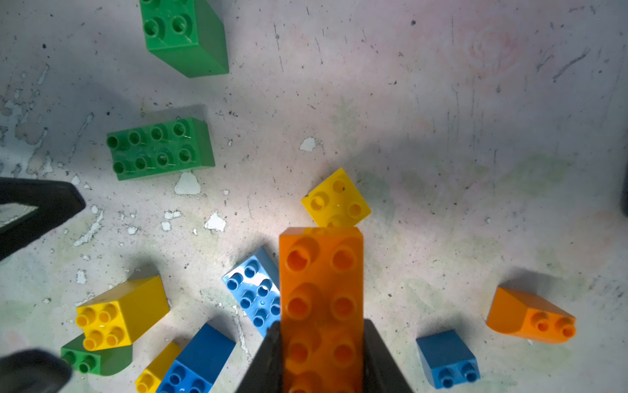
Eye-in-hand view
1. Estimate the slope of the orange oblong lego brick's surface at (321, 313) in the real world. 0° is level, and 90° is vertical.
6°
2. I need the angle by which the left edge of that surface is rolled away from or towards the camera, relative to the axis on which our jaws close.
1° away
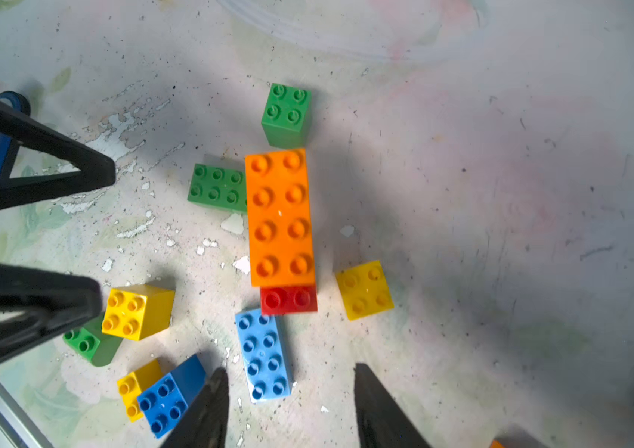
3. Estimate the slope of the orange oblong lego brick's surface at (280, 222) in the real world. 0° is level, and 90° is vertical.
3°
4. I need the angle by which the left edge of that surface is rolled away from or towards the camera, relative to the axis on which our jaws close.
3° away
